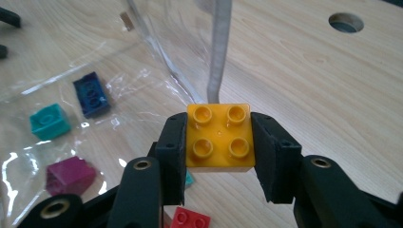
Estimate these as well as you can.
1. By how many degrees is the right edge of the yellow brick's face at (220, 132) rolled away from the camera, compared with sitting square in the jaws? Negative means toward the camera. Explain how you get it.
Normal (right, down, forward): x=-0.03, y=-0.34, z=-0.94
Line between the fingertips: x=1.00, y=0.01, z=0.01
Result: -2
